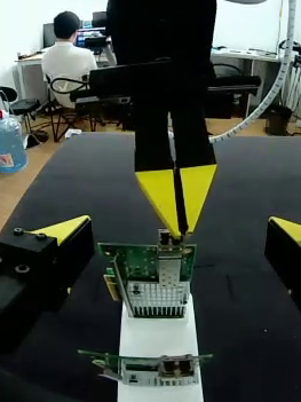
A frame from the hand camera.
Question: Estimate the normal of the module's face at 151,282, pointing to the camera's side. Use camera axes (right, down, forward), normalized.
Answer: (-0.06, 0.62, -0.78)

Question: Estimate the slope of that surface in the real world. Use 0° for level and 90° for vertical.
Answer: 86°

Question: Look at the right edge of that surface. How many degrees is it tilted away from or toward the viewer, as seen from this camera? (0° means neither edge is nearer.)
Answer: 5° toward

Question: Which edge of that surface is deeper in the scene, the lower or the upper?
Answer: Lower

